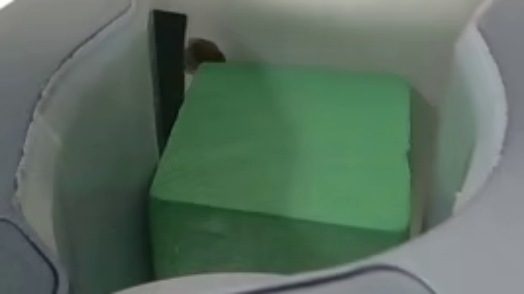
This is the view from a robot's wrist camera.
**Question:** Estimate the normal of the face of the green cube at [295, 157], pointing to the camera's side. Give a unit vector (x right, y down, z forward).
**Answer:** [0.02, -0.74, -0.67]

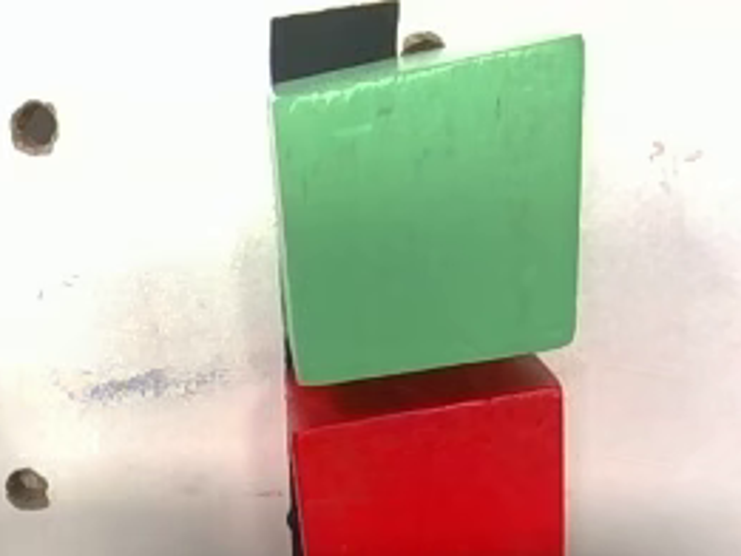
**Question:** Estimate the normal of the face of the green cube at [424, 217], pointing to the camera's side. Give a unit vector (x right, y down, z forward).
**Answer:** [0.10, 0.17, -0.98]

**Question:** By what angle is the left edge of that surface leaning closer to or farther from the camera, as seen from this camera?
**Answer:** 8 deg closer

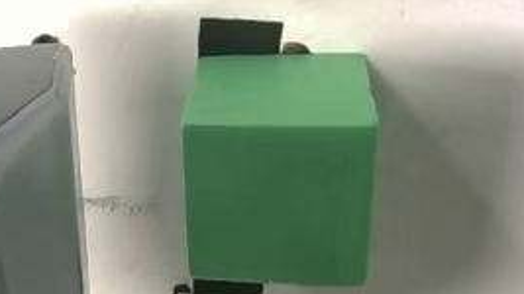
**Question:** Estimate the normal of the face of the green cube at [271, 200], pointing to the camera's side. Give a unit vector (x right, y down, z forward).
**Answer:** [-0.03, 0.44, -0.90]

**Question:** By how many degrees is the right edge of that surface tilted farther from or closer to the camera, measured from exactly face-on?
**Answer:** 2 deg closer

